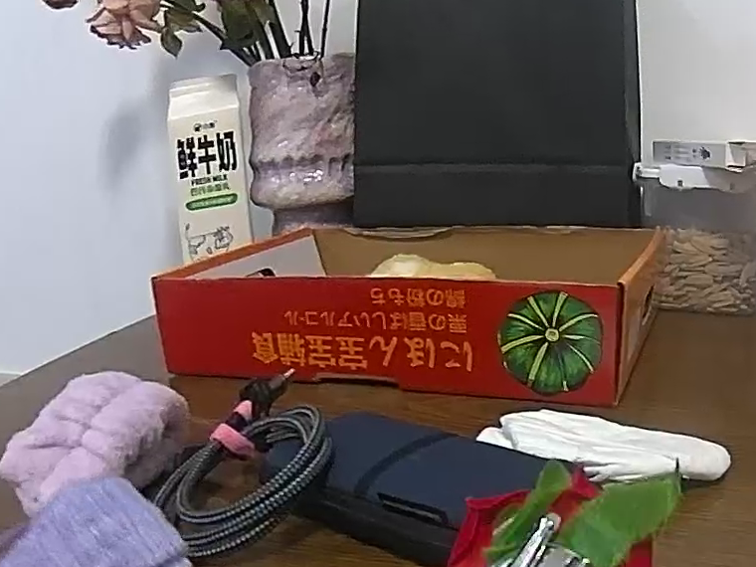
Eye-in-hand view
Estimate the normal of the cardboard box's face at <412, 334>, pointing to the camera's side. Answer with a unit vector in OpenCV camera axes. [-0.43, 0.25, -0.87]
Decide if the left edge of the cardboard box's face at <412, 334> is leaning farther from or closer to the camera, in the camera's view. farther
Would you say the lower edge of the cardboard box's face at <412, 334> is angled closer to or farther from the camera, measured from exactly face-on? farther
